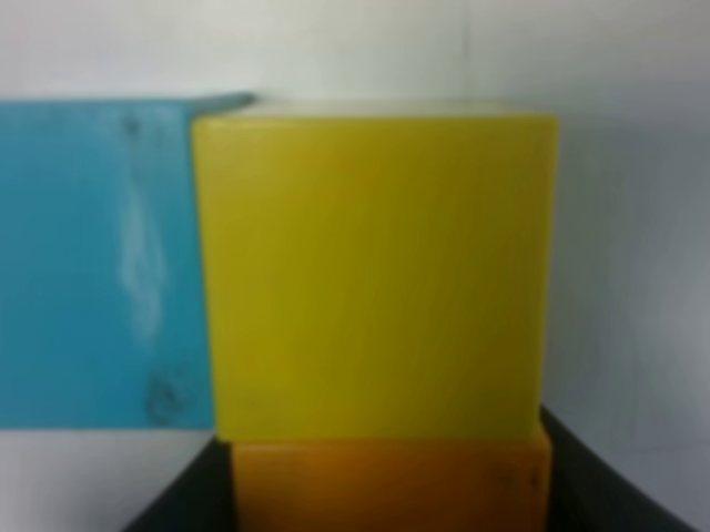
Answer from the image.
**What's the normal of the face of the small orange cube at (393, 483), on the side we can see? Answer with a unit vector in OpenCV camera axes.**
x=-0.03, y=0.34, z=-0.94

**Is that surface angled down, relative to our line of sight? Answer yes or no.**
Yes.

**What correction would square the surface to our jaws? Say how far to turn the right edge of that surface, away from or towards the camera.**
Turn it away from the camera by 2°.

